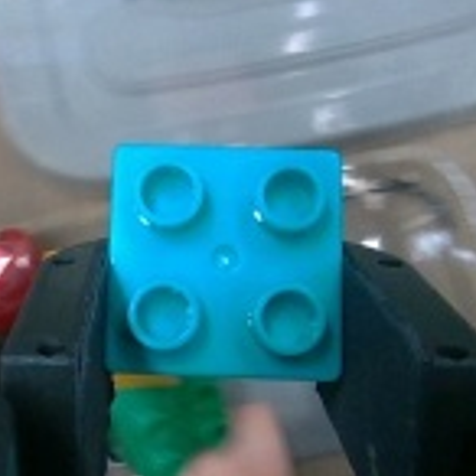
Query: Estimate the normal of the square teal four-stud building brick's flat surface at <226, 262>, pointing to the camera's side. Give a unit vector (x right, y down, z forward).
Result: x=0.09, y=-0.13, z=-0.99
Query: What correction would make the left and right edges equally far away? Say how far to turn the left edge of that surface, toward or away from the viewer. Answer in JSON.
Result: {"turn": "away", "degrees": 4}
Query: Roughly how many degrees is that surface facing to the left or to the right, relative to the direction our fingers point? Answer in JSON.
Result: {"direction": "left", "degrees": 3}
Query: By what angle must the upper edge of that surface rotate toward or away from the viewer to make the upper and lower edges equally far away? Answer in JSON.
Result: {"turn": "toward", "degrees": 6}
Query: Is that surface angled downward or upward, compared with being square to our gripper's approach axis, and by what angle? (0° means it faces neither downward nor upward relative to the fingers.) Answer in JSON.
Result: {"direction": "up", "degrees": 23}
